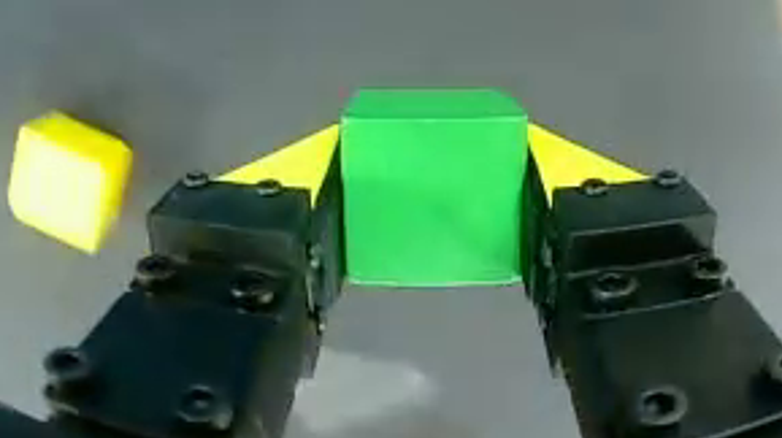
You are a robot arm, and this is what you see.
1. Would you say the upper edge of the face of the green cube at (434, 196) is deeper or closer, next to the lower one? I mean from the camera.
Closer.
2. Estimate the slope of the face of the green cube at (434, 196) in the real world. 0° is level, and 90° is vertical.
15 degrees.
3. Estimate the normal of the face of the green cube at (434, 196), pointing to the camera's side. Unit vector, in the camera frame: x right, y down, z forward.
[-0.09, 0.31, -0.95]
